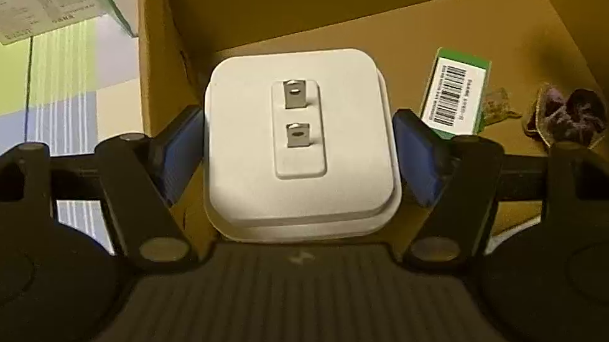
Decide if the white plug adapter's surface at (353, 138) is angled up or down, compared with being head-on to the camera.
up
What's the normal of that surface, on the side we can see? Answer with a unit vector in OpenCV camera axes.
[-0.02, -0.27, -0.96]
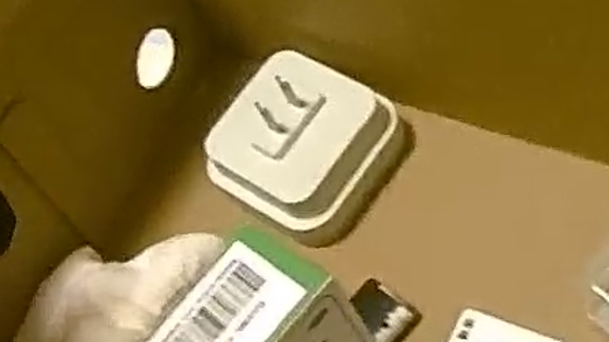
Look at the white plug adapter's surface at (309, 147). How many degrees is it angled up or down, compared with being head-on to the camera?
29 degrees up
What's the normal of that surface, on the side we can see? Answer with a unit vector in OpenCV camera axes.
[-0.32, -0.43, -0.84]
